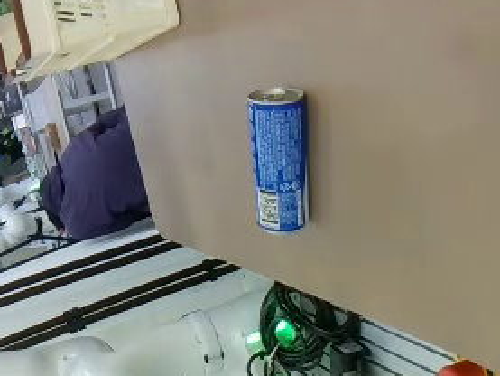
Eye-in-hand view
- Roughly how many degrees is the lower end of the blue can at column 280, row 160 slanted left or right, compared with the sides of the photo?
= Right by 4°.
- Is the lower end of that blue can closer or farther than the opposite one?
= Farther.
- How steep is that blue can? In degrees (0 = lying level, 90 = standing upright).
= 1°.
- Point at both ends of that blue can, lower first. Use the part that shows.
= column 285, row 232 and column 274, row 88
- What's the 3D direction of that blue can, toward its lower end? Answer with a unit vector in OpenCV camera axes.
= (0.09, 0.92, 0.38)
